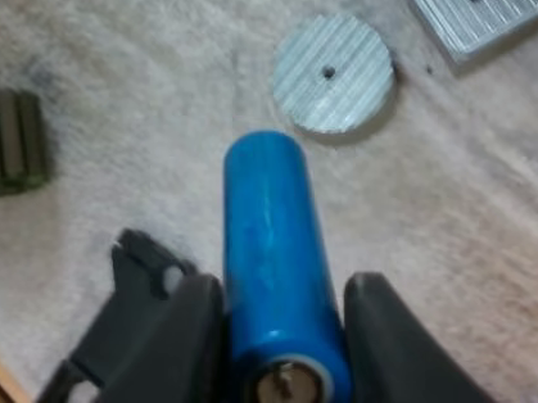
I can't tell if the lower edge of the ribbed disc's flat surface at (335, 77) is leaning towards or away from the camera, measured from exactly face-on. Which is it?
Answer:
Towards the camera
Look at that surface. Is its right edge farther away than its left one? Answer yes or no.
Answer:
No
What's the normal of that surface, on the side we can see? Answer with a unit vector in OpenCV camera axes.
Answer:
x=-0.26, y=-0.16, z=-0.95
